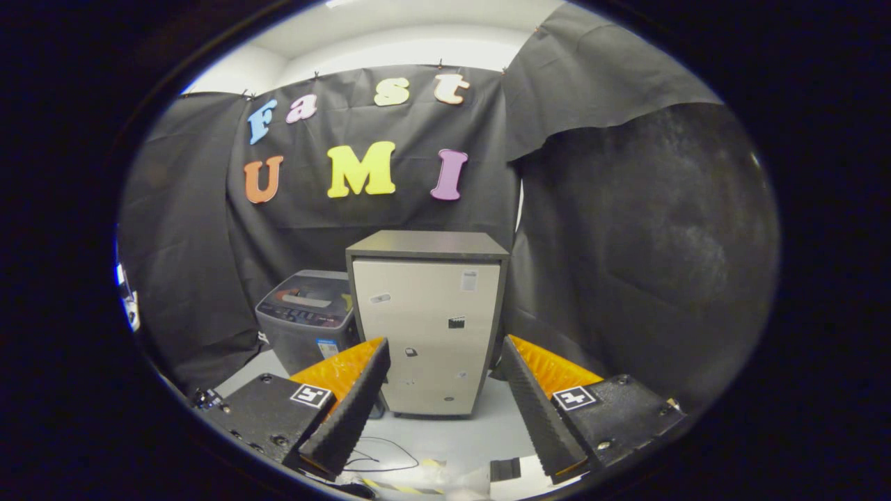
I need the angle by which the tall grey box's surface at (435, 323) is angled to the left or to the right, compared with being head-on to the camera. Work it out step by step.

Normal (right, down, forward): [0.04, 0.24, -0.97]
Result: 0 degrees

